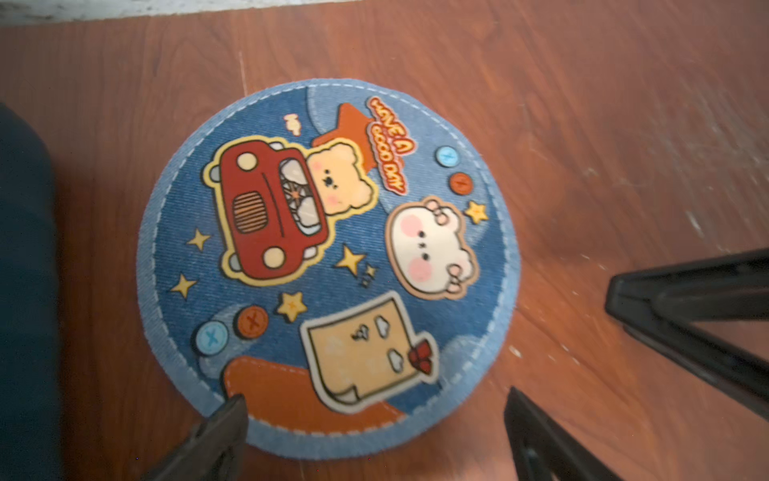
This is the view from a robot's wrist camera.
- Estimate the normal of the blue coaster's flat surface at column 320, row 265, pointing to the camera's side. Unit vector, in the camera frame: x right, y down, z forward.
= [0.11, -0.34, -0.94]
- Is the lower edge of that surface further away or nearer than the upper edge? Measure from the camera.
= nearer
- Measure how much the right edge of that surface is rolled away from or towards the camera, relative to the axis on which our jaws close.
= 5° away
